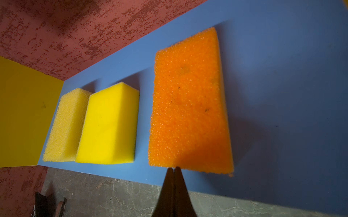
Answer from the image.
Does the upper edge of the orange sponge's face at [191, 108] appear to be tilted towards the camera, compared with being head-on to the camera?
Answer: No.
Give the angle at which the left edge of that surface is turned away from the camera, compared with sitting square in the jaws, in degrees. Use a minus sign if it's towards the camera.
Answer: 32
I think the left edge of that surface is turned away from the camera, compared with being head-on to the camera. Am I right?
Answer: Yes.
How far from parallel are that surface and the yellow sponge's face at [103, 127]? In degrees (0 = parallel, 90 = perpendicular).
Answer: 4°.
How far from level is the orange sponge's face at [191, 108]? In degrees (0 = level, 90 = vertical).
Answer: 2°.
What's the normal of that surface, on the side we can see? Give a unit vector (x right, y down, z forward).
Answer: (-0.50, -0.27, -0.82)
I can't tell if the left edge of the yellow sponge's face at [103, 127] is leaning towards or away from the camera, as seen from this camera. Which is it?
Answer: Away.
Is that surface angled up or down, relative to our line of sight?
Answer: Up.
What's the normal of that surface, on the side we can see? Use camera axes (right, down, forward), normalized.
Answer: (-0.45, -0.29, -0.84)
